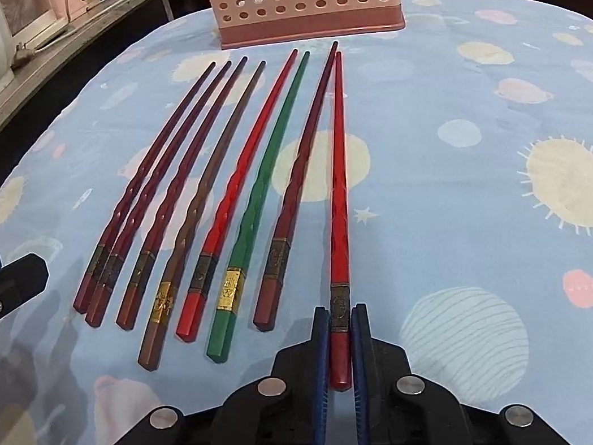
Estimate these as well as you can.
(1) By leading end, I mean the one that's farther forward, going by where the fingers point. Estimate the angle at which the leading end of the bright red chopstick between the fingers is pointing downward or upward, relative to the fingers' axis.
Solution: 39° upward.
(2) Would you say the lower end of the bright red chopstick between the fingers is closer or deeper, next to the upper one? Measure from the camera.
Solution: Closer.
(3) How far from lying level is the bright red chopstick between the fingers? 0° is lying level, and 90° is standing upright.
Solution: 1°.
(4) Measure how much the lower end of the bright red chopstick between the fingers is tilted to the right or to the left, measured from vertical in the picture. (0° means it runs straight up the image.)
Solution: 0°.
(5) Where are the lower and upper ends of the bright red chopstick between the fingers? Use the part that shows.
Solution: 340,390 and 338,51
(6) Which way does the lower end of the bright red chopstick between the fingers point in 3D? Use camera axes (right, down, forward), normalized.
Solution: [-0.07, 0.79, -0.61]
